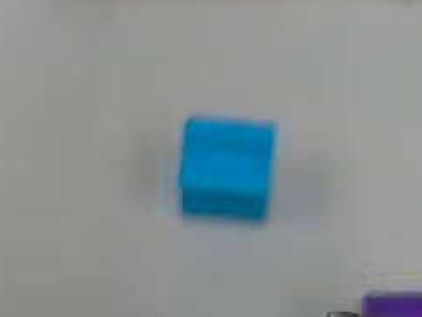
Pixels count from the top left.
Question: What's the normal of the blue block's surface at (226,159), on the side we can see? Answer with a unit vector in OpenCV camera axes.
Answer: [0.00, -0.50, -0.86]

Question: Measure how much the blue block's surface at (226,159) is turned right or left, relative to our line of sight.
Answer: 1° right.

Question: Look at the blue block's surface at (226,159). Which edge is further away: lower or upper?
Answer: The upper edge.

